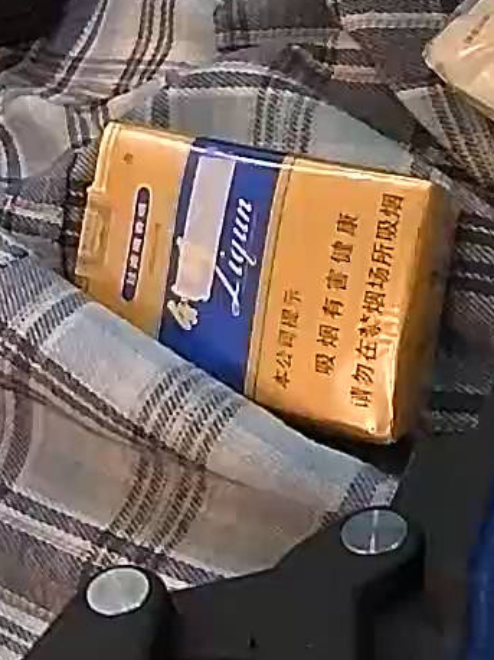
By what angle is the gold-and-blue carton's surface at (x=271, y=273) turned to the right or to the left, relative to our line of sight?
29 degrees to the left.
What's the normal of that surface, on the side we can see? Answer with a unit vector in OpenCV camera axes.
[-0.51, 0.03, -0.86]
